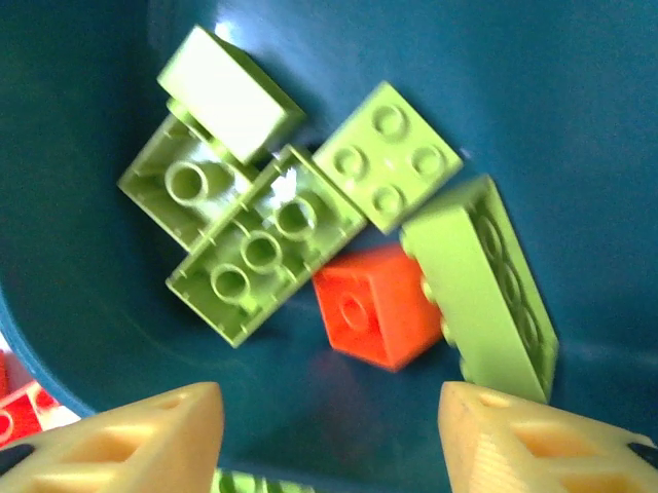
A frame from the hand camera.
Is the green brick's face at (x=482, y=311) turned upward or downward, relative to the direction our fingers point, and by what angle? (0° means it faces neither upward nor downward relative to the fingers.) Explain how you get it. Normal (right, down, forward): x=-0.48, y=0.39, z=-0.79
Fingers: x=0.00, y=-0.42, z=0.91
Result: down by 1 degree
